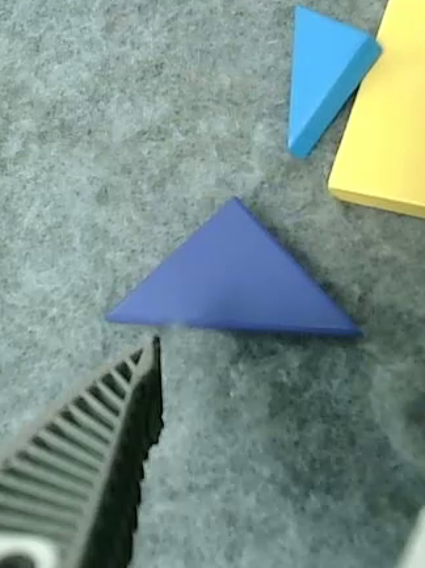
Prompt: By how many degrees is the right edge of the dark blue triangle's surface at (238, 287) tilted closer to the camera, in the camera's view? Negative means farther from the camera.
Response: 17

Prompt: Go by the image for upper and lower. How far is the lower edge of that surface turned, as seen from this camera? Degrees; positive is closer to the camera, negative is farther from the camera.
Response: 11

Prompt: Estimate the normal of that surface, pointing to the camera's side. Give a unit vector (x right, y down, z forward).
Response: x=-0.34, y=-0.18, z=-0.92

